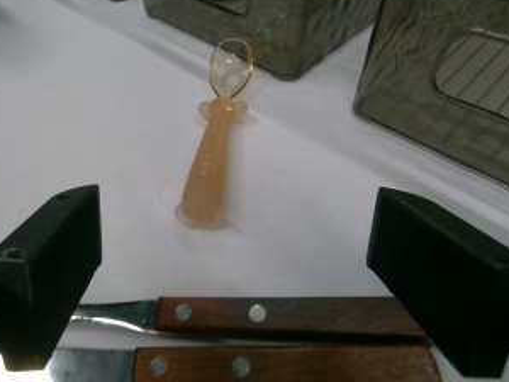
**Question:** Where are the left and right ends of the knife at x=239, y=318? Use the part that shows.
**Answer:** x=72, y=313 and x=423, y=322

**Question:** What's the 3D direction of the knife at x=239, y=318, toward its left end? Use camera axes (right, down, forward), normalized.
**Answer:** [-1.00, 0.02, -0.01]

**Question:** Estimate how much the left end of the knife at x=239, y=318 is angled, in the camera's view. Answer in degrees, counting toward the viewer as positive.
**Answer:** -3

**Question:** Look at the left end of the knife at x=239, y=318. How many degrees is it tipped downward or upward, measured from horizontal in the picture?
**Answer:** 1° up.

